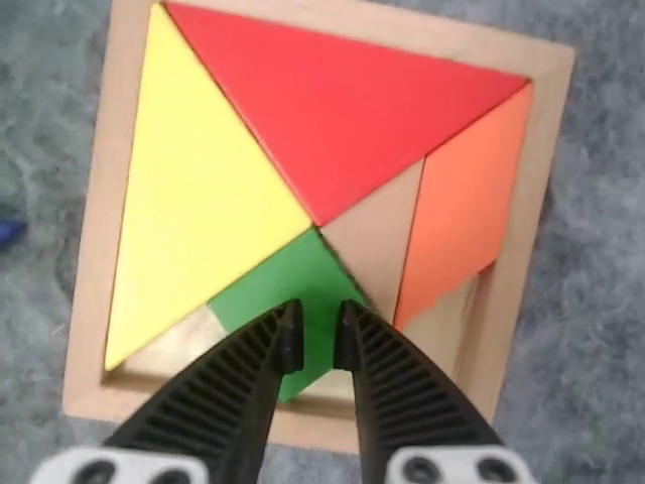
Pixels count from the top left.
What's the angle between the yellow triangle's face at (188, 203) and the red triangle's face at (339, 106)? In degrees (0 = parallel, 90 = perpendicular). 0°
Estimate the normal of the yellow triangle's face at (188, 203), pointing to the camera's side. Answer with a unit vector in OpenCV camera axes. [0.04, 0.09, -1.00]
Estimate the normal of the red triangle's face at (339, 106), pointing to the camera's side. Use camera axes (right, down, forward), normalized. [0.04, 0.10, -0.99]
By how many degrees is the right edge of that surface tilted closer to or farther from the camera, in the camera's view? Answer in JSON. {"direction": "farther", "degrees": 4}
